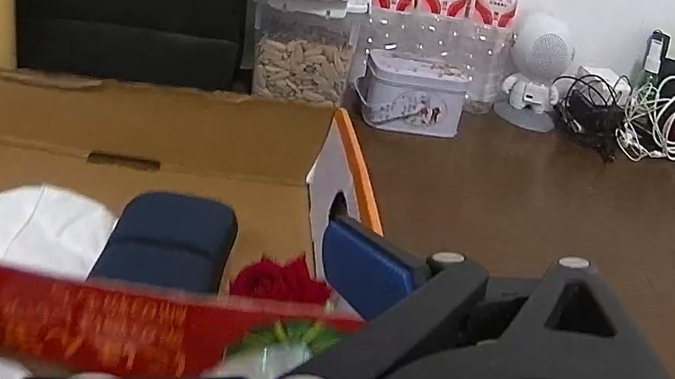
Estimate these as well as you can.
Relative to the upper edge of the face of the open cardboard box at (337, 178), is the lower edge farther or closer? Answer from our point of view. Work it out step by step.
Normal (right, down, forward): (-0.92, -0.26, -0.29)
Result: closer
